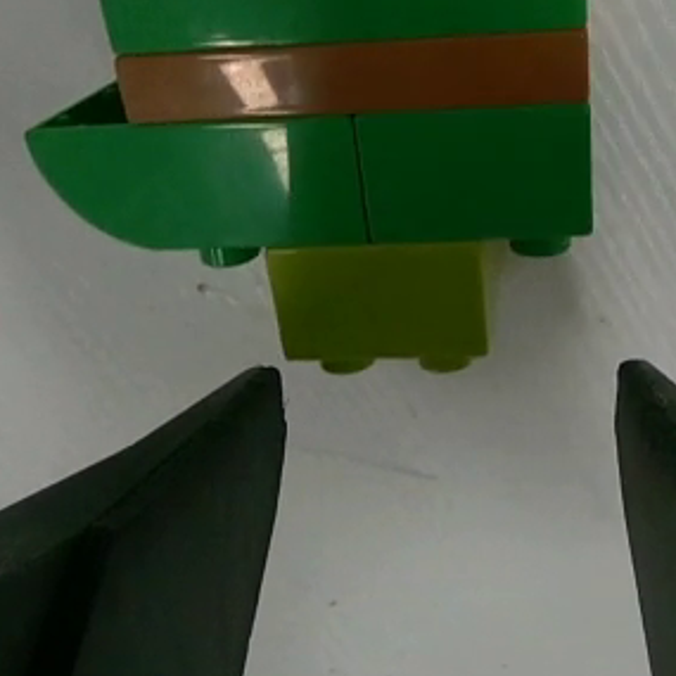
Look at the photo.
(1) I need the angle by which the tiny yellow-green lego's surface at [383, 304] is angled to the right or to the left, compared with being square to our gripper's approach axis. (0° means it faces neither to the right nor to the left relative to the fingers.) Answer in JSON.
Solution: {"direction": "left", "degrees": 2}
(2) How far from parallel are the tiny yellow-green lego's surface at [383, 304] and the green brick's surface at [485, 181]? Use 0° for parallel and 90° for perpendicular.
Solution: 3°
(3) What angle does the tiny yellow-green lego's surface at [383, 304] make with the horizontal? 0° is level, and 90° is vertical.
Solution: 4°
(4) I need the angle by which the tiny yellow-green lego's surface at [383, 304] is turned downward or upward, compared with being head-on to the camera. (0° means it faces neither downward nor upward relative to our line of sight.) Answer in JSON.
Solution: {"direction": "down", "degrees": 30}
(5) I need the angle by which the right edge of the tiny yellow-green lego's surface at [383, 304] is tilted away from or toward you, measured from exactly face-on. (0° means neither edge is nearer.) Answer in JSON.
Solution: {"direction": "toward", "degrees": 8}
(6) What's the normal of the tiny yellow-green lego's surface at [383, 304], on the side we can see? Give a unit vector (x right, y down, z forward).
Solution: (-0.16, 0.53, -0.83)
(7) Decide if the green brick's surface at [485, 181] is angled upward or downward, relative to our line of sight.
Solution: down
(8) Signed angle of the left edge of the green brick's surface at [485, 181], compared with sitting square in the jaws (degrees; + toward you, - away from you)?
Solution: -4
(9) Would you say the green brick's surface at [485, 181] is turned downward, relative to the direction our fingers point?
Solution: no
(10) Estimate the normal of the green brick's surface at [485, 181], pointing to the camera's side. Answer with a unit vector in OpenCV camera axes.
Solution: (-0.20, 0.49, -0.85)
